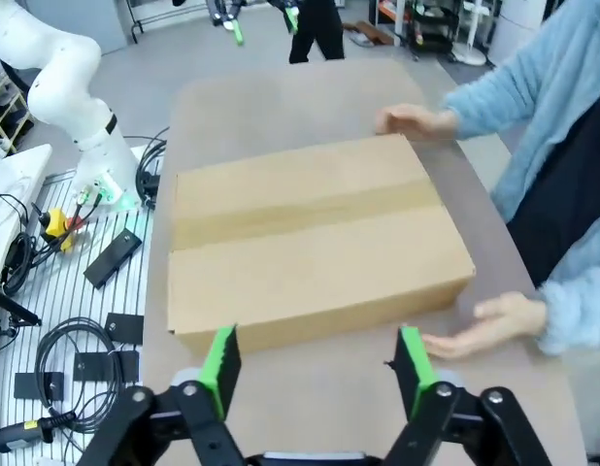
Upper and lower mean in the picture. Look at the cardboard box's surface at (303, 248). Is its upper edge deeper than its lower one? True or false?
True.

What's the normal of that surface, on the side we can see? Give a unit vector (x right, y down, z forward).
x=-0.06, y=-0.57, z=-0.82

